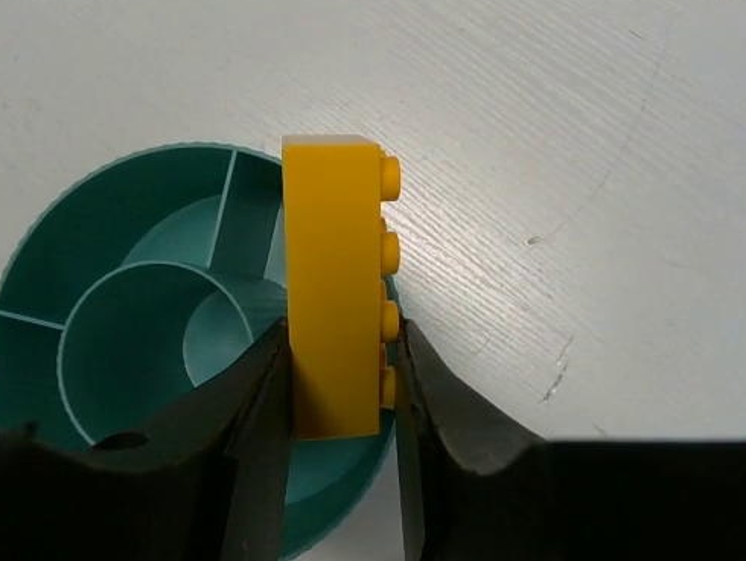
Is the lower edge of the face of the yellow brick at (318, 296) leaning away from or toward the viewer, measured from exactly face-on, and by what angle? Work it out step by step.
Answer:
Normal (right, down, forward): x=0.13, y=0.24, z=-0.96
Result: 16° away from the viewer
